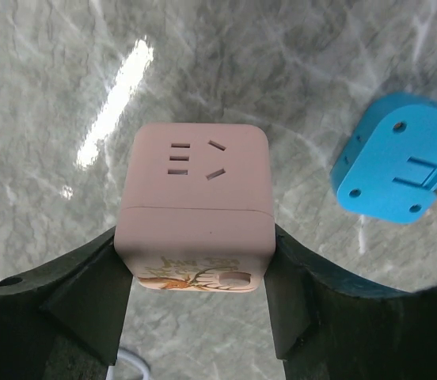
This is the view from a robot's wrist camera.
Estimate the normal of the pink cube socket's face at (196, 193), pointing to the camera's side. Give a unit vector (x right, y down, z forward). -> [0.02, -0.45, -0.89]
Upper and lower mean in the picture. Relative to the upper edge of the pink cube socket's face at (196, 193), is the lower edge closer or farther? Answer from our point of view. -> closer
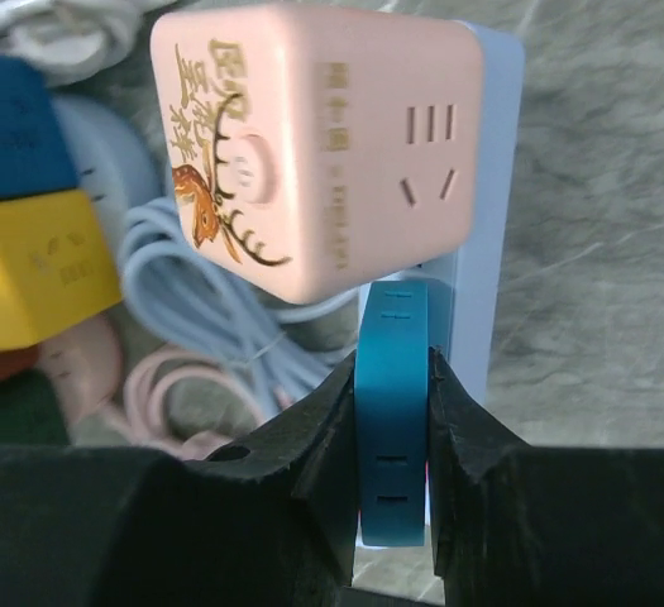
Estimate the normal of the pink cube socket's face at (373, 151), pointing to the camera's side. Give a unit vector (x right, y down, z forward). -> [0.56, 0.34, -0.76]
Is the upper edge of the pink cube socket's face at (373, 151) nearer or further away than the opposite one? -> nearer
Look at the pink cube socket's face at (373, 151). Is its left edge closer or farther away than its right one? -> closer
